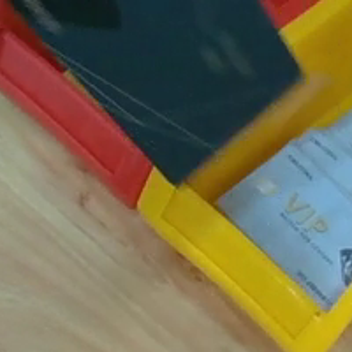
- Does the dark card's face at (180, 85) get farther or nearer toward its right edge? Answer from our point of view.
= farther
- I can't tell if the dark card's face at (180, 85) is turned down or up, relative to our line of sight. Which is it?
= down
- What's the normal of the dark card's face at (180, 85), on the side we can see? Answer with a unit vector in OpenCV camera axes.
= [0.29, 0.25, -0.92]
